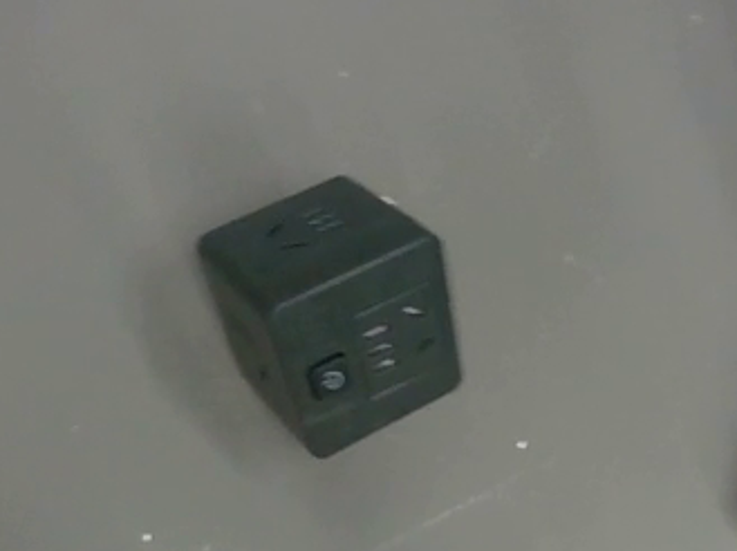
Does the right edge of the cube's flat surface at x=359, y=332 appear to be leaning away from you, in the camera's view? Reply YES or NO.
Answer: YES
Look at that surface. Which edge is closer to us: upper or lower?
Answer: the upper edge
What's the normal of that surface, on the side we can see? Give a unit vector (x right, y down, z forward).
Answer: x=0.47, y=0.33, z=-0.82
